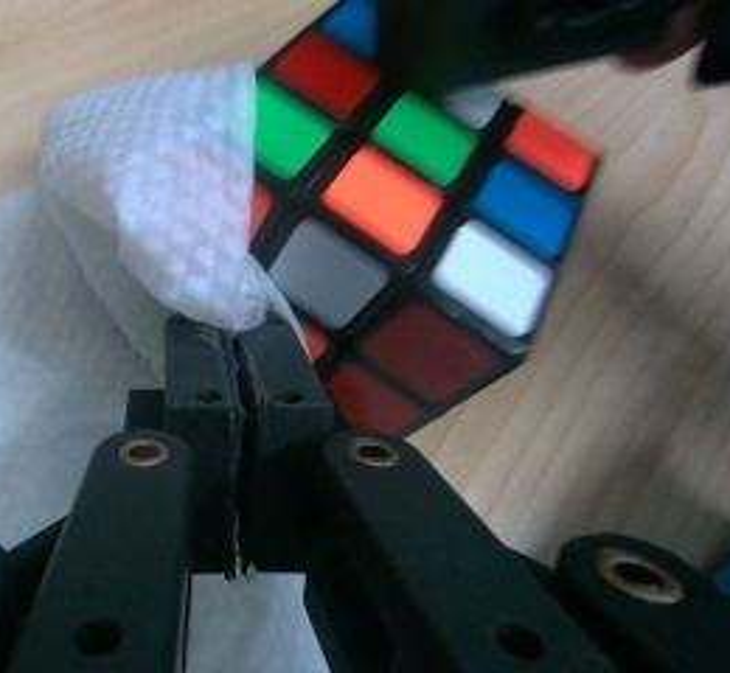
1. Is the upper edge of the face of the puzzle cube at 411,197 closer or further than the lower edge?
Further
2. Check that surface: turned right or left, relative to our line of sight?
Right
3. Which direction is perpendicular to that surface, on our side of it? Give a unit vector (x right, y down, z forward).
[0.44, -0.46, -0.77]
